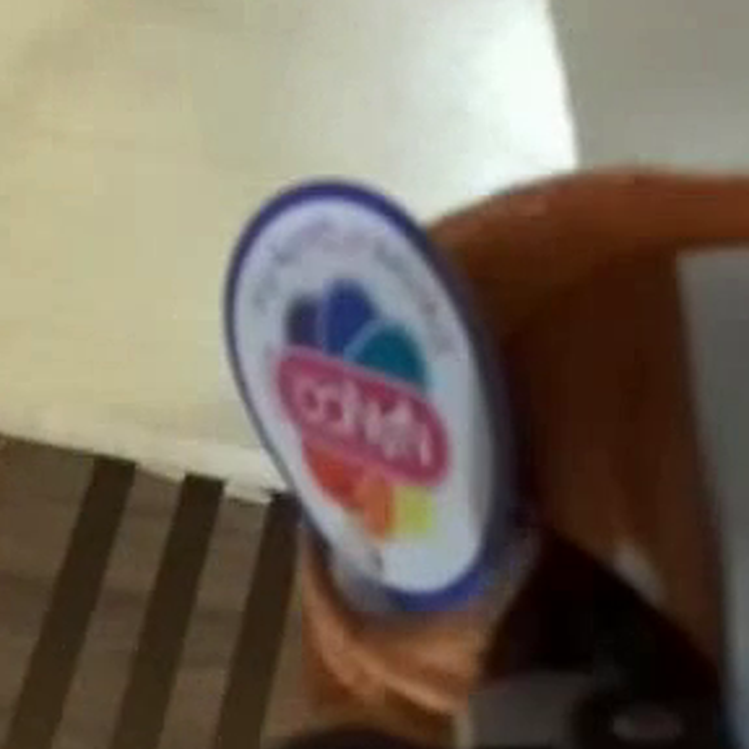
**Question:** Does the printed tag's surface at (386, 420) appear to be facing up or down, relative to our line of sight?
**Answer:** down

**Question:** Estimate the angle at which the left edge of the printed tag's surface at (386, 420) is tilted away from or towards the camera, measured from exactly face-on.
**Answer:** away from the camera by 41°

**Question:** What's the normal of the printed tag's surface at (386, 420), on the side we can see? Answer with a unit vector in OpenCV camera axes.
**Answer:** x=-0.64, y=0.25, z=-0.73

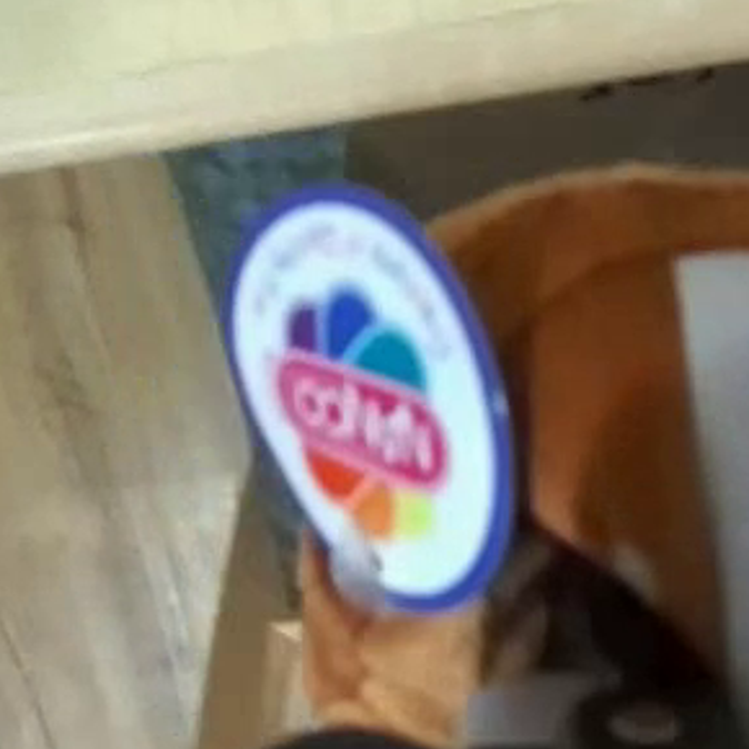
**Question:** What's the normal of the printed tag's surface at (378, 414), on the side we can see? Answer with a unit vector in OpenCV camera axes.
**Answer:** x=-0.73, y=0.21, z=-0.65

